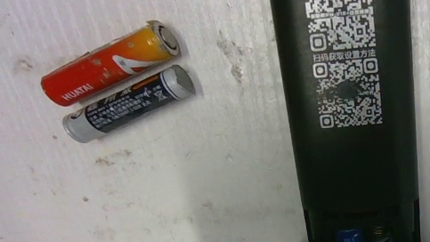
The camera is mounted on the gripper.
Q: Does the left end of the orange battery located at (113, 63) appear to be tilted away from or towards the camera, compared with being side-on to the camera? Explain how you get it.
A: Ends: left (47, 95); right (173, 34)
Axis, right to left (right, down, forward): [-0.82, 0.41, 0.40]
Result: away
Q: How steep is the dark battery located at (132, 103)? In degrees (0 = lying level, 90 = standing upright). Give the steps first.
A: Ends: left (67, 133); right (190, 76)
Axis, right to left (right, down, forward): [-0.82, 0.40, 0.40]
Up: [-0.37, 0.17, -0.92]
Result: 0°
